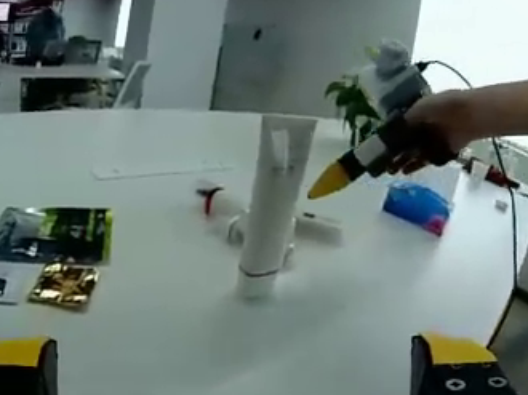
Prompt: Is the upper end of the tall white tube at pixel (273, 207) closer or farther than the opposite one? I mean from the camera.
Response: closer

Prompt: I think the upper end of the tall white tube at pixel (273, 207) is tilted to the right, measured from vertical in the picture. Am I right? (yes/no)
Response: yes

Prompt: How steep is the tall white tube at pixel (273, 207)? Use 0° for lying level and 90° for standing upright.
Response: 89°

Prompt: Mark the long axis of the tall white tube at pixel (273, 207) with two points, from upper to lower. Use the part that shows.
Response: (291, 114) and (253, 299)

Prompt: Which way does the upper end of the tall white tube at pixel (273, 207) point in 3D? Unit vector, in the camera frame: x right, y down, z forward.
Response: (0.17, -0.91, -0.38)

